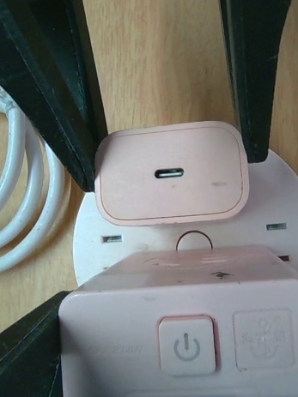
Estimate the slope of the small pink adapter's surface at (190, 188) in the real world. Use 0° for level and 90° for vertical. 2 deg.
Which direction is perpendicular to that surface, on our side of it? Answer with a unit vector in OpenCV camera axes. (-0.23, -0.09, -0.97)
